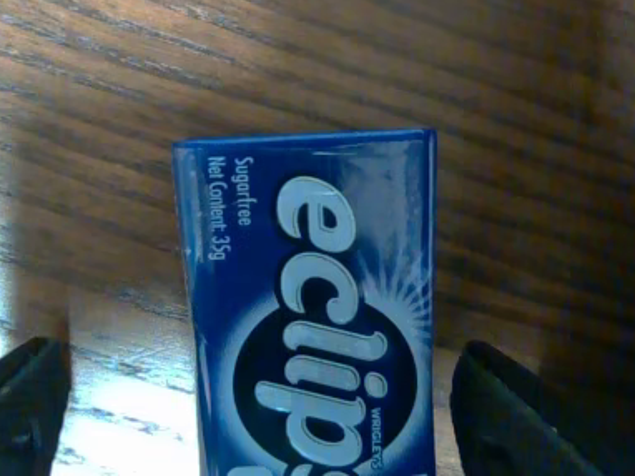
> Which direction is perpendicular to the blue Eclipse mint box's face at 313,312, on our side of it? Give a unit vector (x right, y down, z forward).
x=0.14, y=0.17, z=-0.98
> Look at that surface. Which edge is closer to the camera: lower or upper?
The upper edge
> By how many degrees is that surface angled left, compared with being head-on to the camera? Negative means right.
-8
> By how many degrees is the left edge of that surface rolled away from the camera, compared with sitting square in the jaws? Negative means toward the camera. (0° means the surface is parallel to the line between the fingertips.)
-1
